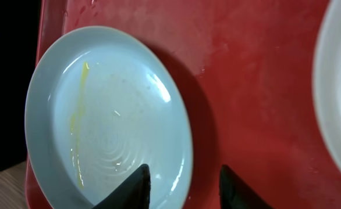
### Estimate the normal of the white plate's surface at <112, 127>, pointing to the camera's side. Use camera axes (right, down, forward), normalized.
[-0.45, 0.08, -0.89]

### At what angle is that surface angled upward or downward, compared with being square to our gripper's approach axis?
19° upward.

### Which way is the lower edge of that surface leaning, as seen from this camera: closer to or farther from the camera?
Farther from the camera.

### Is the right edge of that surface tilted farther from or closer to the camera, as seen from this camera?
Closer to the camera.

